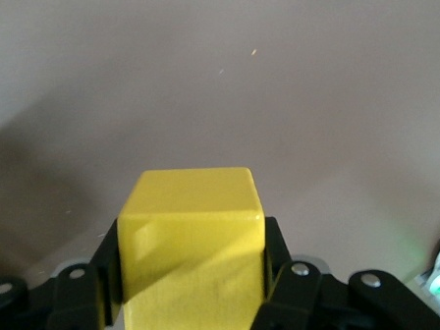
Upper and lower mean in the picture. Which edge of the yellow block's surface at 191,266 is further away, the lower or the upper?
Lower
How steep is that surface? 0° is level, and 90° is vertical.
19 degrees
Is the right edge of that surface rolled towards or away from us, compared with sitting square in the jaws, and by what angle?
1 degree towards
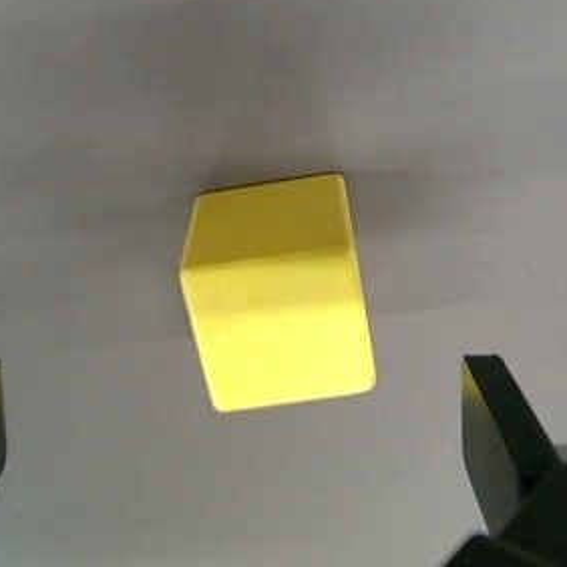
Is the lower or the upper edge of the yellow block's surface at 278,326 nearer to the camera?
Upper
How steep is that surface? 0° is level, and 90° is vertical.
1 degree
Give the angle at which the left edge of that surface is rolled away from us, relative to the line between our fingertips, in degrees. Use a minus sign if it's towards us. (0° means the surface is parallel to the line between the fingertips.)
2
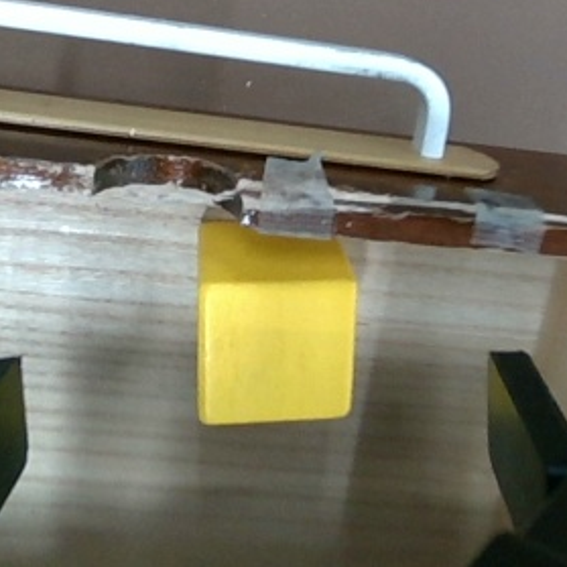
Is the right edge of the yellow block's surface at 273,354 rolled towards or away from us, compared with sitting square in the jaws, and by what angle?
6 degrees away
